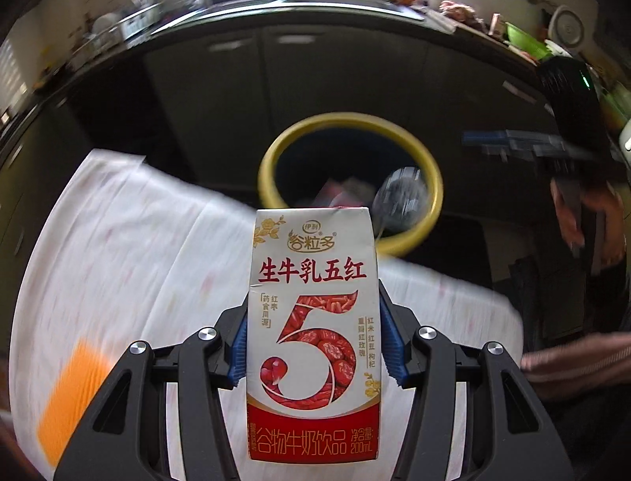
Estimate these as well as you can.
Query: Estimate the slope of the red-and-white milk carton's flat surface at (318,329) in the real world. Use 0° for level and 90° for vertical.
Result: 4 degrees
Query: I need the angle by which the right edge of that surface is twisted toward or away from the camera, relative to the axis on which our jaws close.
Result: toward by 2 degrees
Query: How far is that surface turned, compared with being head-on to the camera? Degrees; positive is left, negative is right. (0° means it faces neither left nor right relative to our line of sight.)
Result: 0
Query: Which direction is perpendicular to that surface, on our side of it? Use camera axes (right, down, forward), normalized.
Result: [-0.01, -0.40, -0.92]
